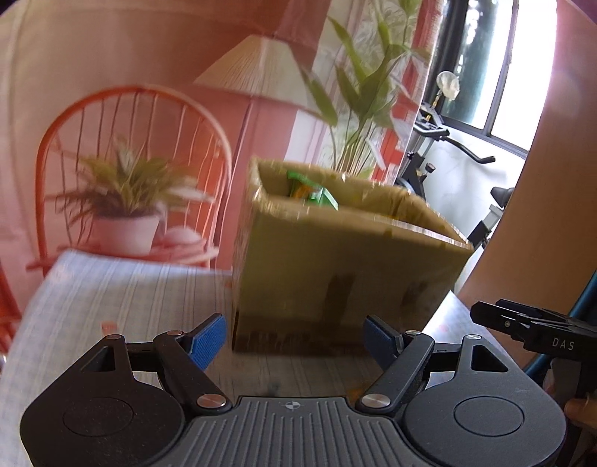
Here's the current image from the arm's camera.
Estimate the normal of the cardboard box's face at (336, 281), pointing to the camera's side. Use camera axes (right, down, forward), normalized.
(0.15, 0.47, -0.87)
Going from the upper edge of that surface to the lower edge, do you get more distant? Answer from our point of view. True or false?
True.
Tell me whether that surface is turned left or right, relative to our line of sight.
Right.
